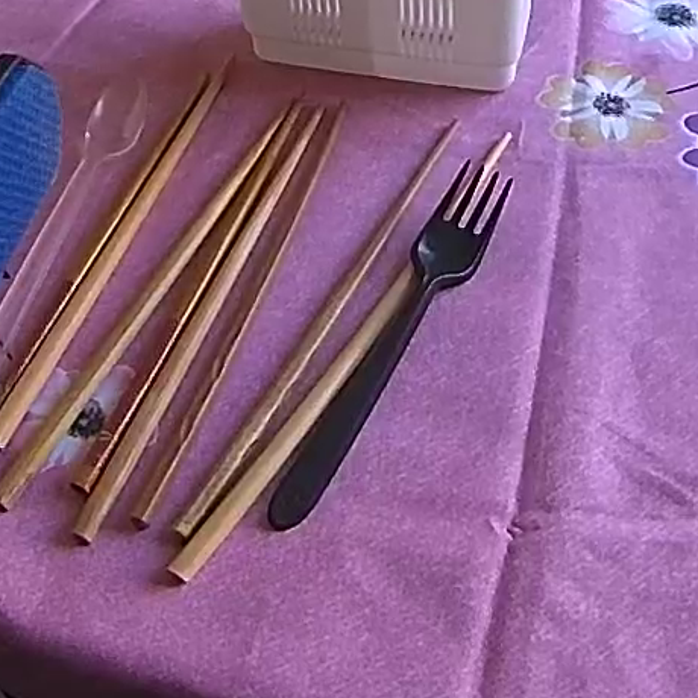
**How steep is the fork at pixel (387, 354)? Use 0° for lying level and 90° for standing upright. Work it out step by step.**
Ends: upper (498, 174); lower (270, 527)
Axis, lower to upper (right, down, forward): [0.49, -0.76, 0.43]
Up: [-0.07, -0.56, -0.82]
Result: 2 degrees.

